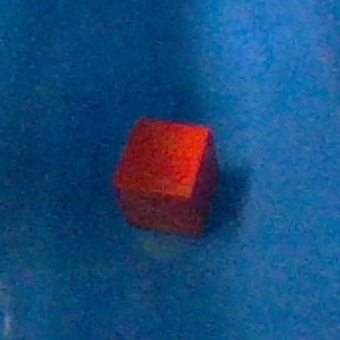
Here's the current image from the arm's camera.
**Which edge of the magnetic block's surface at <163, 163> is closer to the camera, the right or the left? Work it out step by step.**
Normal (right, down, forward): (-0.17, -0.45, -0.88)
Result: right

